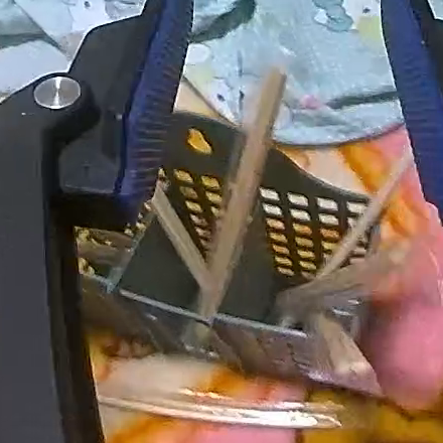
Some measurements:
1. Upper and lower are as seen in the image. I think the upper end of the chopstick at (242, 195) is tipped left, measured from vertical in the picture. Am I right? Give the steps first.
Ends: upper (277, 66); lower (205, 321)
Result: No.
